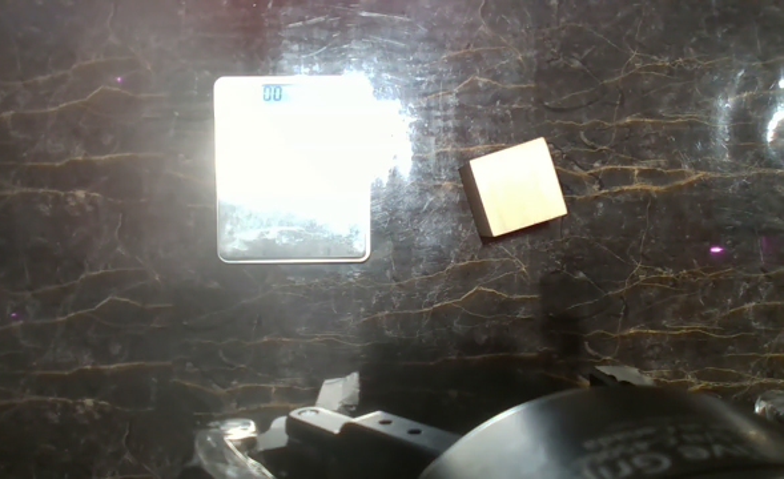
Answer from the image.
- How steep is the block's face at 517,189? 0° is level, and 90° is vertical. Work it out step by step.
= Normal (right, down, forward): x=-0.02, y=0.00, z=-1.00
Up: x=0.03, y=0.02, z=-1.00
Result: 3 degrees
